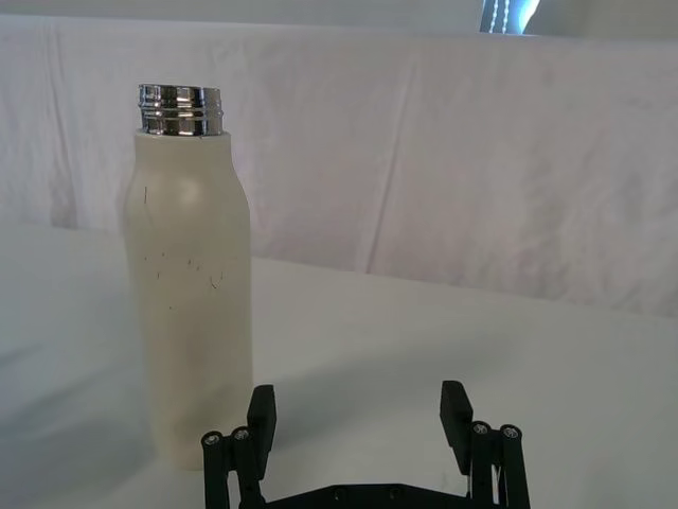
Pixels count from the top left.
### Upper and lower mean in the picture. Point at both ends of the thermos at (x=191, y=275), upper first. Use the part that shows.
(x=175, y=84) and (x=208, y=466)

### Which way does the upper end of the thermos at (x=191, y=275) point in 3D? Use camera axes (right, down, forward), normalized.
(0.02, -0.96, -0.28)

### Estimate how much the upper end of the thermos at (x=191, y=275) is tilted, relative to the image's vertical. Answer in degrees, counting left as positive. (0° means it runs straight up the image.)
5

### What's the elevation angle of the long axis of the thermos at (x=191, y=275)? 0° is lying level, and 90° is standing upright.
85°.

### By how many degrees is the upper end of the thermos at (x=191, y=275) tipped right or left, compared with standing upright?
0°.

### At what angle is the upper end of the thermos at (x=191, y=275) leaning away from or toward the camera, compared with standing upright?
5° away.

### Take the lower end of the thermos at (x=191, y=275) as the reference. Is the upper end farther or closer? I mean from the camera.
Closer.

